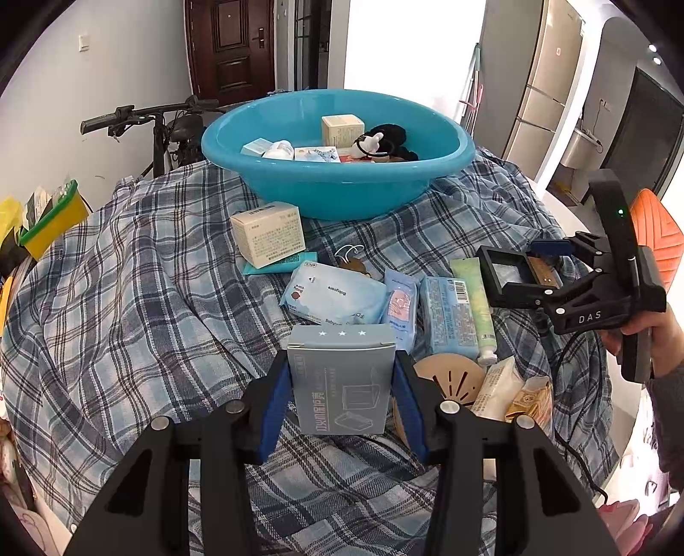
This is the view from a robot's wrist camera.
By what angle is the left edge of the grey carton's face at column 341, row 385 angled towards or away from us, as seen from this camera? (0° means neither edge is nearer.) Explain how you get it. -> Normal (right, down, forward): x=0.01, y=0.30, z=-0.95
Result: Towards us by 1 deg
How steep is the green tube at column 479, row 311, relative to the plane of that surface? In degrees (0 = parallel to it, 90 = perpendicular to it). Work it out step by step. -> Ends: upper column 464, row 256; lower column 490, row 367
Axis, lower to upper (right, down, forward): x=0.13, y=-0.71, z=0.69
Other normal: x=0.01, y=0.30, z=-0.95
Result: 61 deg
